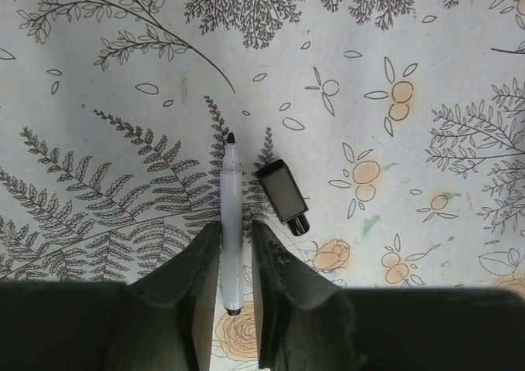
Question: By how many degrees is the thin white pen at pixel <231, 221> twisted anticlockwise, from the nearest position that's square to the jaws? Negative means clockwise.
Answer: 0

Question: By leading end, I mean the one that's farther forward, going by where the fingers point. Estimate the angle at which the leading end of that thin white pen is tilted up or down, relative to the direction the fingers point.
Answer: Up by 58°

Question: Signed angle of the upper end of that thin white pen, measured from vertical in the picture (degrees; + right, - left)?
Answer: -1

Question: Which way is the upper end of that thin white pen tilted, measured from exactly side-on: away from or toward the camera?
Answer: Toward

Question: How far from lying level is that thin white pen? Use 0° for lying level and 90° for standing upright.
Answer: 2°

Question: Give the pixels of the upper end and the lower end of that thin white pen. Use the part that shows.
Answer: <230, 132> and <232, 315>

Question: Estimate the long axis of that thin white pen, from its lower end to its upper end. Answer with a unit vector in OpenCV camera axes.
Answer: x=0.02, y=-0.95, z=-0.30

